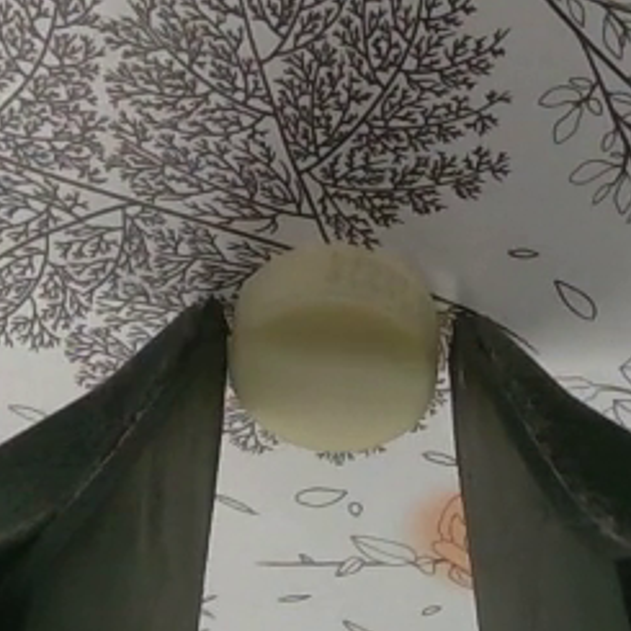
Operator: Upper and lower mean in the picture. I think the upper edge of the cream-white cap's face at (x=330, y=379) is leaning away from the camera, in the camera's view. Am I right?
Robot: nope
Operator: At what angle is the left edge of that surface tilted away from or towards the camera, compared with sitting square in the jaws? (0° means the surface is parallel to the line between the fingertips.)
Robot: away by 3 degrees
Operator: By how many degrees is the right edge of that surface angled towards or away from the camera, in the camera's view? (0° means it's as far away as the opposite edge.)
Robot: towards by 5 degrees
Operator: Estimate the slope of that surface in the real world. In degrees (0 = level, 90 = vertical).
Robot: 4 degrees
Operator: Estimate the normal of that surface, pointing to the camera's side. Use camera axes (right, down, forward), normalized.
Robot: (-0.08, 0.57, -0.82)
